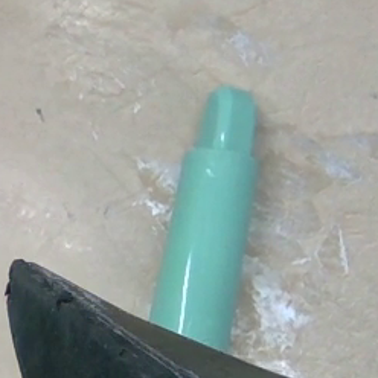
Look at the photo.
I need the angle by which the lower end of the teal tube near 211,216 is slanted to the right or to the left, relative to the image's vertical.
Left by 11 degrees
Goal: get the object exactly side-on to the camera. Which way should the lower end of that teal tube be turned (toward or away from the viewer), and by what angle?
Turn it away from the viewer by 17 degrees
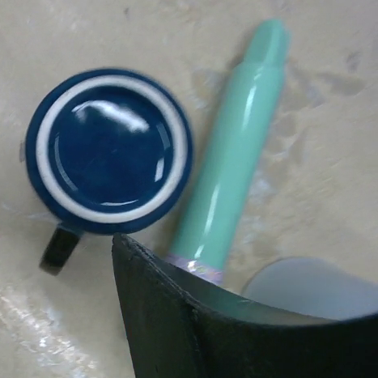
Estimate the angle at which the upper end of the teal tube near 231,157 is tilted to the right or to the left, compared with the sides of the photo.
Right by 18 degrees
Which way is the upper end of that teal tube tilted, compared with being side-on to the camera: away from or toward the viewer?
Away
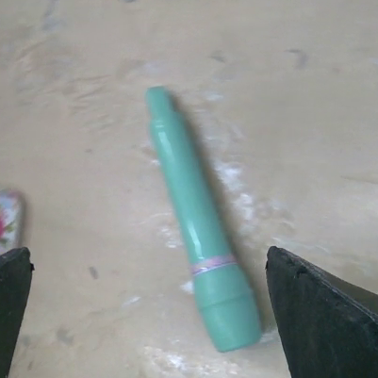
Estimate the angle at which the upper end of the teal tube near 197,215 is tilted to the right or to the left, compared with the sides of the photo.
Left by 18 degrees
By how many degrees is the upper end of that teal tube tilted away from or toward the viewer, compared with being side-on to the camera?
Away by 17 degrees
